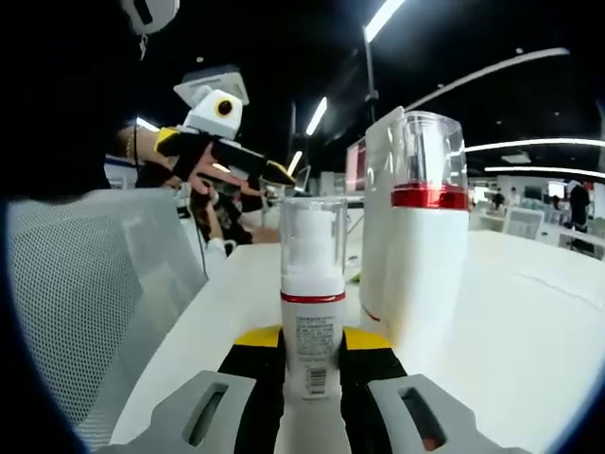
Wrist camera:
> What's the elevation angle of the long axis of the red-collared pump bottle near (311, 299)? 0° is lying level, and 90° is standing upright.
83°
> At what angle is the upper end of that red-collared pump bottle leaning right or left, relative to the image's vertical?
Left by 1°
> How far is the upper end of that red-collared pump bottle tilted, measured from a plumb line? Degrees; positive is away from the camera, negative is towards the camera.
7
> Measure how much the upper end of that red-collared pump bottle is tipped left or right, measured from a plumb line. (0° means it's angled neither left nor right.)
Right by 1°
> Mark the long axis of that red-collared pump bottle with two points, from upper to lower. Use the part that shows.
(310, 198) and (313, 398)
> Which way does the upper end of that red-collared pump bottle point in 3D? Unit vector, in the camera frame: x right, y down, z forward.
x=-0.01, y=-1.00, z=0.00
